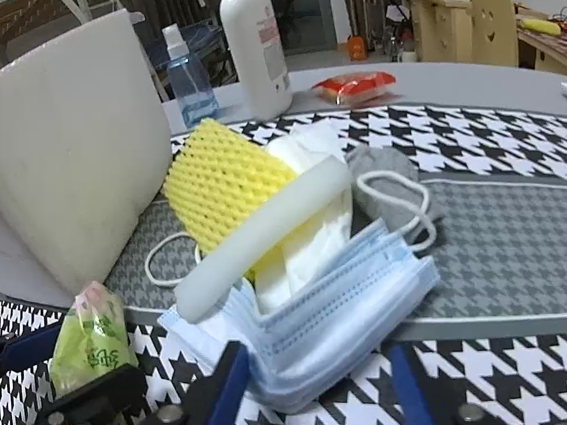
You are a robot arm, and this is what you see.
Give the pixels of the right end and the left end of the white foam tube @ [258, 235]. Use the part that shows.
[344, 163] and [176, 311]
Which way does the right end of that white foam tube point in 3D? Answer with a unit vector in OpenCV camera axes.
x=0.76, y=-0.65, z=0.07
